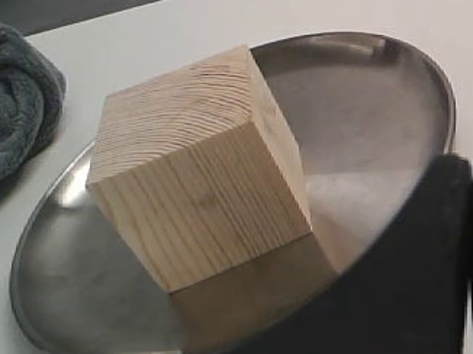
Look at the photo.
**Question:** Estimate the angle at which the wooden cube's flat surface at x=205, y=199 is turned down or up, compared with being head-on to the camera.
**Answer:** 38 deg down.

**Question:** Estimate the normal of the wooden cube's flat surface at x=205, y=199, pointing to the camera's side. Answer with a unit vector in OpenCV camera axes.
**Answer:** [0.07, 0.60, -0.80]

